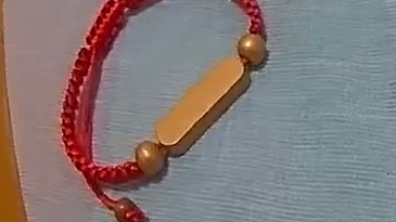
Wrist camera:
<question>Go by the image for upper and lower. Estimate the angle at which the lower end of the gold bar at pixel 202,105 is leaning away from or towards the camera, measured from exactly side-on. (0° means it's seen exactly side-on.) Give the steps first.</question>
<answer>Ends: lower 161,147; upper 244,63
Axis, upper to lower (right, down, forward): (-0.74, 0.67, -0.07)
Result: 5° towards the camera</answer>
